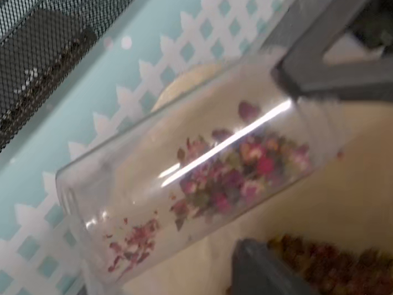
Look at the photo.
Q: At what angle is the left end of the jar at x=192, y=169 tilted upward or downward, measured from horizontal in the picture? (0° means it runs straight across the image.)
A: down by 32 degrees
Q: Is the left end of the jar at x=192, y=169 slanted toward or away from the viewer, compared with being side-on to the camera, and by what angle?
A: toward by 4 degrees
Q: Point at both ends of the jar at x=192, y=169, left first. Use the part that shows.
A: x=76, y=242 and x=323, y=87
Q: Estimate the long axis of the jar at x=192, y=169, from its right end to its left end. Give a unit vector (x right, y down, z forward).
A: (-0.83, 0.54, -0.10)
